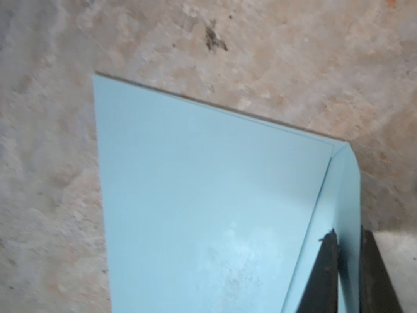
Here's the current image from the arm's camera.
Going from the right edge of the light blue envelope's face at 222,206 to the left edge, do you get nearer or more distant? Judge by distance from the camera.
more distant
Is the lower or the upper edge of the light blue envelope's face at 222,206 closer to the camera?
the upper edge
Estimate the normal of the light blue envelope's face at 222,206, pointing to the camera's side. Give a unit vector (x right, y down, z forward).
x=-0.59, y=0.40, z=-0.70
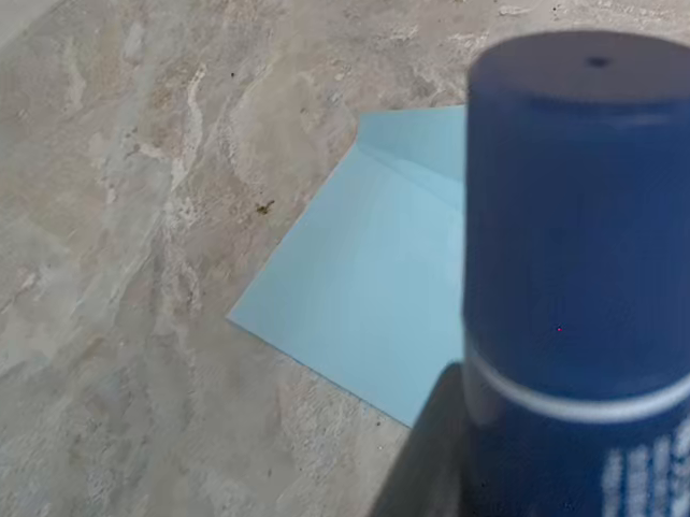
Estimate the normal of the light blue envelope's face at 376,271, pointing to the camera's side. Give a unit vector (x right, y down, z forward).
x=-0.34, y=-0.46, z=-0.82
